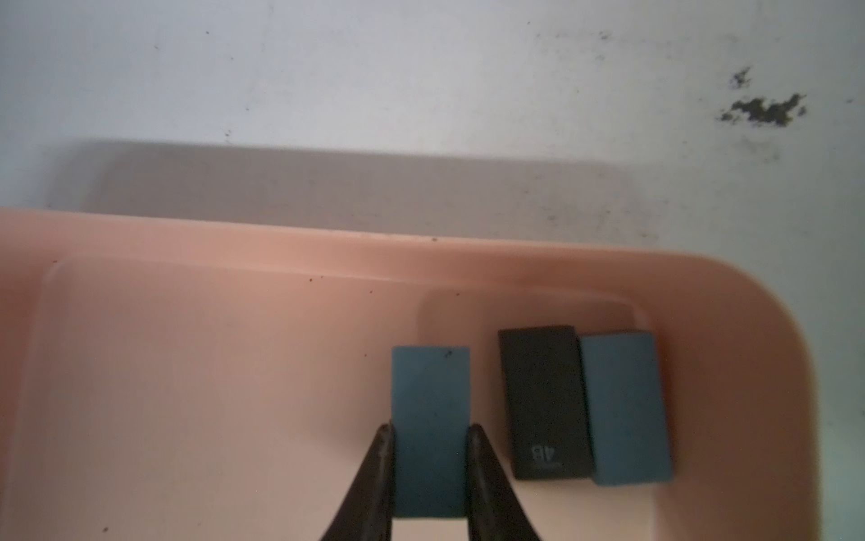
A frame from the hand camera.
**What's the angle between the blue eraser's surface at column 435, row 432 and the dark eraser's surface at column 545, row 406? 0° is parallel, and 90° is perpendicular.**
8 degrees

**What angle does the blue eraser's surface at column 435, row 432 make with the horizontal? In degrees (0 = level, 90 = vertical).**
8 degrees

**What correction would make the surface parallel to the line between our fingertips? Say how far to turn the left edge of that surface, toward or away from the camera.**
turn it 2 degrees away from the camera

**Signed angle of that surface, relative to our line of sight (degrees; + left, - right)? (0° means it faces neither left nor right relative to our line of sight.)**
-3

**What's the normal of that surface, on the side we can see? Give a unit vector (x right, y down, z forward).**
(0.04, -0.19, -0.98)

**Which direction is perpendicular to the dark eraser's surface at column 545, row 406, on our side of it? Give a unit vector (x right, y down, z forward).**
(-0.07, -0.10, -0.99)

